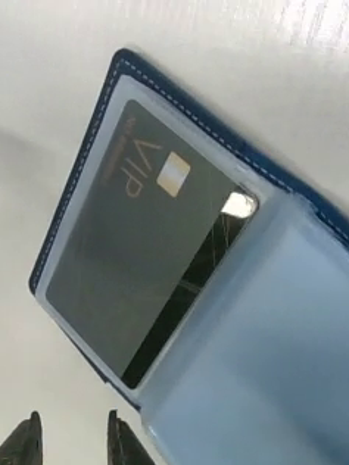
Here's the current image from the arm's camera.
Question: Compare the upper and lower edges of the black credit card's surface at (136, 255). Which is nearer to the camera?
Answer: upper

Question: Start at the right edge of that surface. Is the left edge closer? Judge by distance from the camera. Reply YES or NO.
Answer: NO

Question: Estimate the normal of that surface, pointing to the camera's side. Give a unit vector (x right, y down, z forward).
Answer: (-0.63, 0.11, -0.77)

